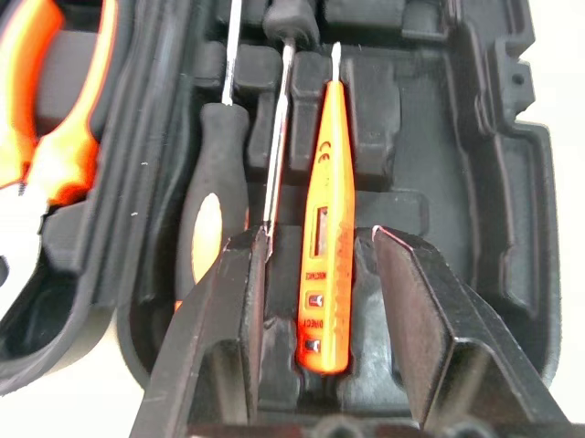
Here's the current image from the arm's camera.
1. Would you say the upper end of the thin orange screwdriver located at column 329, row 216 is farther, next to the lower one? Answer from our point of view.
yep
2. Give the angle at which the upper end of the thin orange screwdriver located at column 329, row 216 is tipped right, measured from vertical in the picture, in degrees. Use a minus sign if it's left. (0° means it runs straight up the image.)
3
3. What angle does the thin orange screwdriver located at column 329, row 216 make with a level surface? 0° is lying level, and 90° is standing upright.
2°
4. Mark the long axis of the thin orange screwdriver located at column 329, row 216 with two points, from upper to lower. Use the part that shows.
column 338, row 56 and column 320, row 374
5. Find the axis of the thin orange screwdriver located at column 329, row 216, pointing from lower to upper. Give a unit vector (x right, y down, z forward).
(0.08, -0.95, 0.31)
